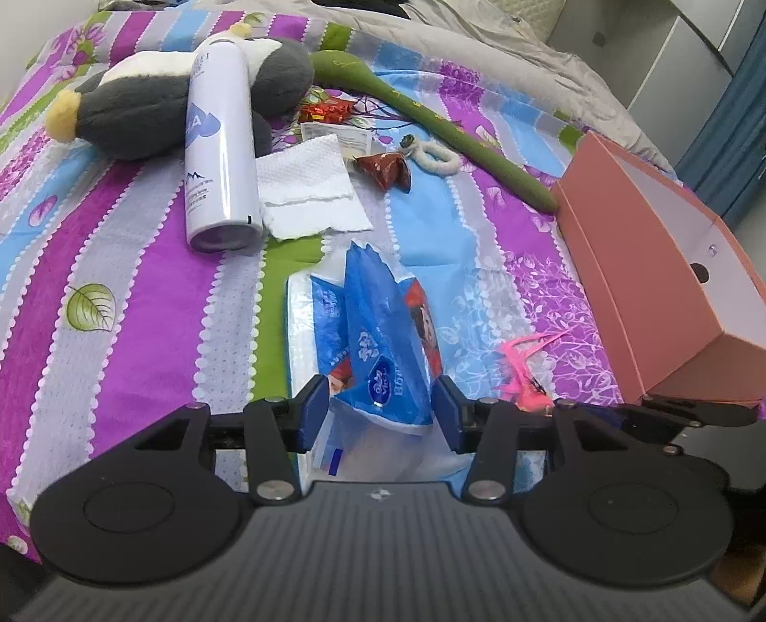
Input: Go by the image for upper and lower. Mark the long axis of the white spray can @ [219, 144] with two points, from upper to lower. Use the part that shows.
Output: [218, 39] and [231, 249]
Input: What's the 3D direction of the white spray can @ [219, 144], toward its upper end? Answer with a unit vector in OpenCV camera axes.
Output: [-0.26, -0.96, 0.10]
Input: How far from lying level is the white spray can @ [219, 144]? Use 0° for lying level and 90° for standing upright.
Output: 25°.
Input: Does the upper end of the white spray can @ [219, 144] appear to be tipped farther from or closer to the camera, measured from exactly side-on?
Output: Farther.
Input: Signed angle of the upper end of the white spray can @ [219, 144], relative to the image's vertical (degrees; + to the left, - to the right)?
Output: 3
